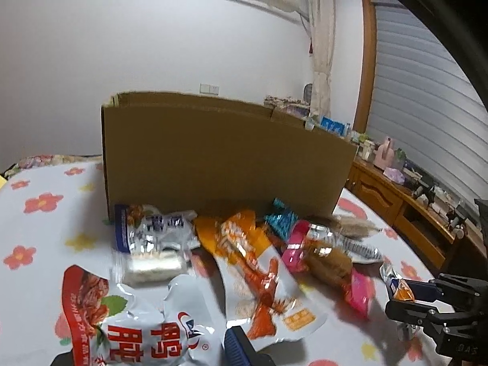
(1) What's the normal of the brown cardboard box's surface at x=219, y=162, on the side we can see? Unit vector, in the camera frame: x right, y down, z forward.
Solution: (0.37, 0.46, -0.81)
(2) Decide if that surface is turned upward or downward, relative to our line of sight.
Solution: downward
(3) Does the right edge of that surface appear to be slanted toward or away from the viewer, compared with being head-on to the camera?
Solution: away from the viewer
